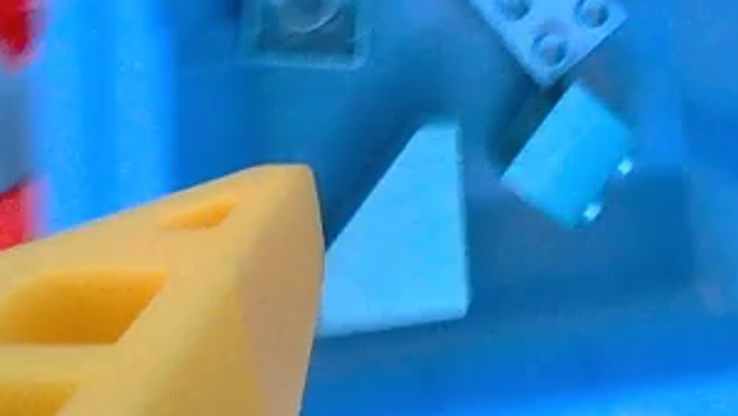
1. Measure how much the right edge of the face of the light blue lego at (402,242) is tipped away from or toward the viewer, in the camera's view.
4 deg away from the viewer
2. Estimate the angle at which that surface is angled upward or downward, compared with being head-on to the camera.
14 deg downward
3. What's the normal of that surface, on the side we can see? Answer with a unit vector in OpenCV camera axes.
[0.04, 0.22, -0.98]
